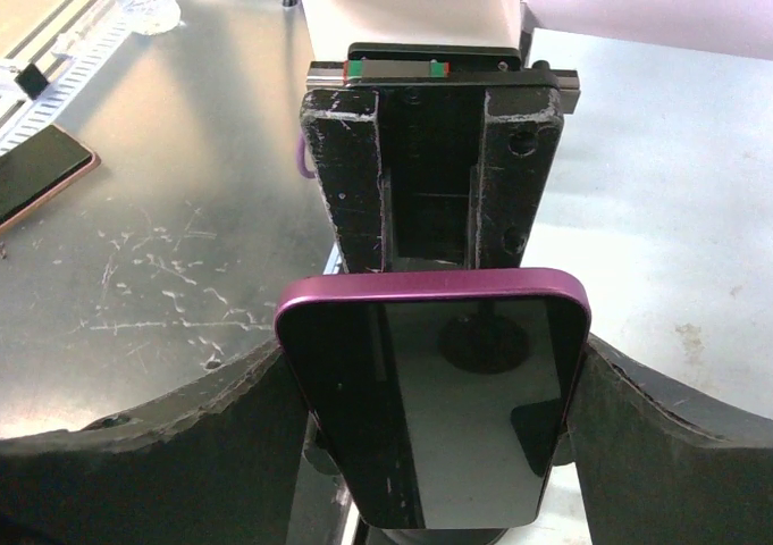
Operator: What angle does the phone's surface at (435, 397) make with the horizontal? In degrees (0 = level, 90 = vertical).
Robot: 71°
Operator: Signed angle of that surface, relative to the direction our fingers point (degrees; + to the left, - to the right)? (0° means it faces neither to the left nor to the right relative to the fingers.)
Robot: 0
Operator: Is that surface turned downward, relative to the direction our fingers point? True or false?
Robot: False
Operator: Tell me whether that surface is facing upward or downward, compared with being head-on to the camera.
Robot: Downward
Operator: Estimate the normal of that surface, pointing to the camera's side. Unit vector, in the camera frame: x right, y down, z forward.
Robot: x=-0.09, y=0.63, z=-0.77
